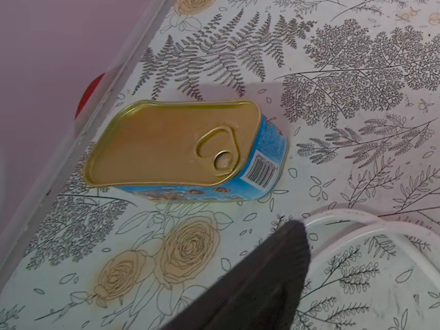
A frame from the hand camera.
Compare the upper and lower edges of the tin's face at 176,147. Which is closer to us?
lower
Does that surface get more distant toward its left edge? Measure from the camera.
yes
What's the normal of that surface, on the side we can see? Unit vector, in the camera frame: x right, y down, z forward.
x=-0.50, y=-0.37, z=-0.79
